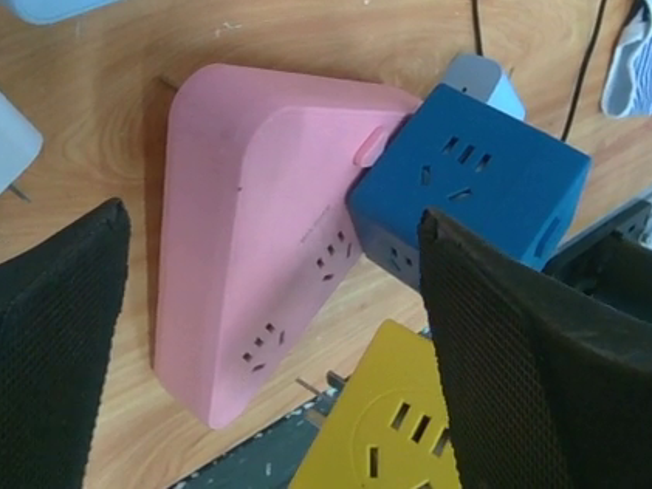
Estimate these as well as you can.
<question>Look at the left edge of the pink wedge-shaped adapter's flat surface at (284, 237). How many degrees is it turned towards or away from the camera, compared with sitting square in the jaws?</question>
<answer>Towards by 47°</answer>
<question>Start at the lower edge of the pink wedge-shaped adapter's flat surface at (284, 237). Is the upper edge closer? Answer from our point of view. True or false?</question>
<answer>True</answer>
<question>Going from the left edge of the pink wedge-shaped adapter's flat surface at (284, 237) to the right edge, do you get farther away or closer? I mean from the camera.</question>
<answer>Farther away</answer>
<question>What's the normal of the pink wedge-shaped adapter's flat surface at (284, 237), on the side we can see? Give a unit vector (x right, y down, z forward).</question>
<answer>[0.75, 0.51, -0.41]</answer>
